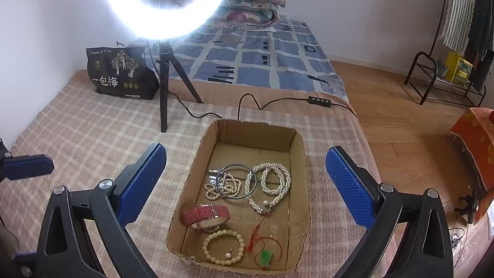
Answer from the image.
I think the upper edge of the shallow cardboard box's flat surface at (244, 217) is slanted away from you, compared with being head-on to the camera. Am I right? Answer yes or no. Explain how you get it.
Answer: Normal (right, down, forward): [0.07, -0.67, -0.74]
Result: Yes
